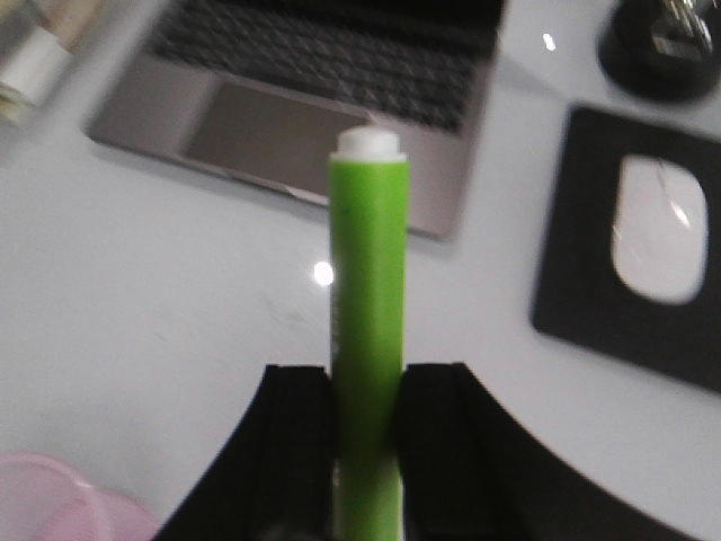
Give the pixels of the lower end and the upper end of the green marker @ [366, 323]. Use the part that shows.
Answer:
[362, 540] and [370, 126]
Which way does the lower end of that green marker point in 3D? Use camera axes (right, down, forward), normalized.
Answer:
[-0.01, 0.95, 0.31]
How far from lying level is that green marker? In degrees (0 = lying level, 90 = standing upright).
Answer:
44 deg
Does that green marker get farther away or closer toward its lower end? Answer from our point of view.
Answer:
Farther away
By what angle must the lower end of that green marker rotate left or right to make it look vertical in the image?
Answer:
Turn it right by 1 deg
